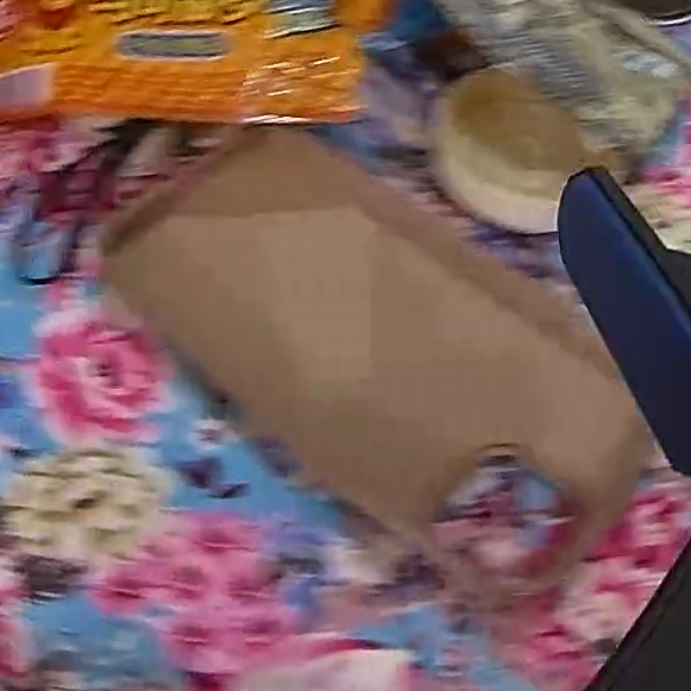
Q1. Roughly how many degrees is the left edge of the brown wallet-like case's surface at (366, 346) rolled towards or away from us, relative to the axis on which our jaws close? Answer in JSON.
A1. {"direction": "none", "degrees": 0}

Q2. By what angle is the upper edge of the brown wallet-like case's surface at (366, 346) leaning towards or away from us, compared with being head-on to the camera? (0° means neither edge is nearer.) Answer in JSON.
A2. {"direction": "away", "degrees": 27}

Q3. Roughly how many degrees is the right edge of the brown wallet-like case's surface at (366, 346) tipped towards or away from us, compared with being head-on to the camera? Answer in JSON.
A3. {"direction": "away", "degrees": 8}

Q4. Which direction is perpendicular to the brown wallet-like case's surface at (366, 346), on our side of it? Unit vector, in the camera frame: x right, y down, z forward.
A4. x=0.10, y=-0.45, z=-0.89

